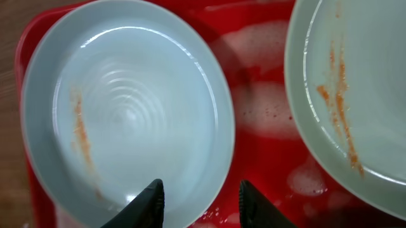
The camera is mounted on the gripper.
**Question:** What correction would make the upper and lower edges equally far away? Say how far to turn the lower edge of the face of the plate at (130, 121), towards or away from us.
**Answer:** turn it towards us by 8 deg

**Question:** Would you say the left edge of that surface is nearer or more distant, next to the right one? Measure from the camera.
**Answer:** more distant

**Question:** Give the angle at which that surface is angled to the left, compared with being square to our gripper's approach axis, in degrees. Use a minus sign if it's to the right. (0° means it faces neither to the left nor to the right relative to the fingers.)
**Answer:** 16

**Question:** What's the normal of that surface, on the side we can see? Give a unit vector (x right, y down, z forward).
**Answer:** (-0.26, 0.08, -0.96)

